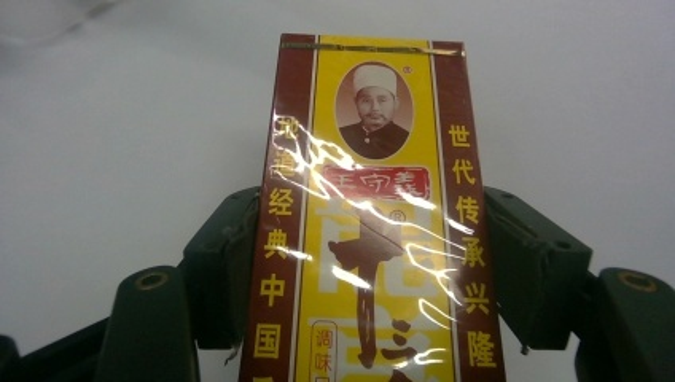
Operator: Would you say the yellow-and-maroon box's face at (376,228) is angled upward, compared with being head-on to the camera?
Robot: yes
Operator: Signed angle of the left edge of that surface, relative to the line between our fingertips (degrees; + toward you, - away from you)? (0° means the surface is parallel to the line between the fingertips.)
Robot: 0
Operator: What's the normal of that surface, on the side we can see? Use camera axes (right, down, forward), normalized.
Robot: (0.01, -0.39, -0.92)
